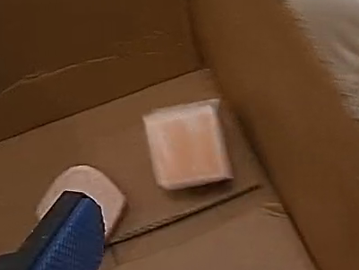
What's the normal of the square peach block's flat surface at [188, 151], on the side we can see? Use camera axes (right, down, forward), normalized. [-0.14, 0.21, -0.97]
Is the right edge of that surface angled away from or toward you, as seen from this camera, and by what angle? toward by 7 degrees
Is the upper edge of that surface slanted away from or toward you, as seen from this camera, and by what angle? toward by 14 degrees
